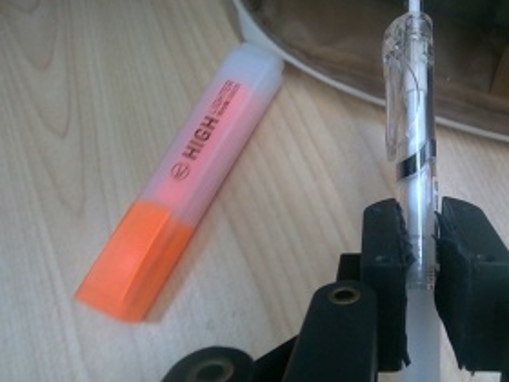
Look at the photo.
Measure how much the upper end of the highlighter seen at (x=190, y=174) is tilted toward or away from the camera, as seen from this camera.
away by 7°

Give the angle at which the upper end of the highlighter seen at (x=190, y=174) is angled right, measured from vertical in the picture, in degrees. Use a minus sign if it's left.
31

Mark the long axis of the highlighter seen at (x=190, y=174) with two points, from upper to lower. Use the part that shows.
(x=266, y=49) and (x=106, y=314)

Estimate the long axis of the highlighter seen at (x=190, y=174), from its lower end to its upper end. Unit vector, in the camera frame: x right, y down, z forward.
(0.47, -0.87, 0.14)

